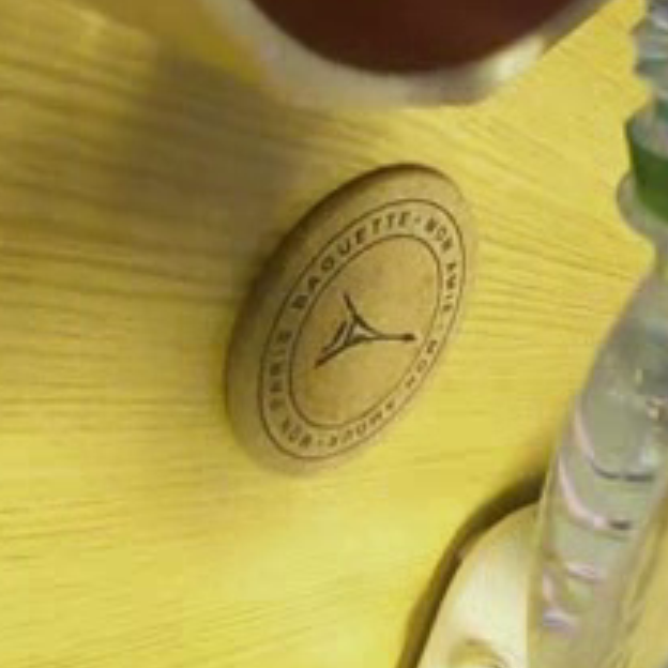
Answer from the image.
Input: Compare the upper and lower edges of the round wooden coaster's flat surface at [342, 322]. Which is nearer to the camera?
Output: the upper edge
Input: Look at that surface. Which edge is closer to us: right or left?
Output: the left edge
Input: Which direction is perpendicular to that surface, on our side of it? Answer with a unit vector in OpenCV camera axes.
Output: [0.72, 0.35, -0.60]
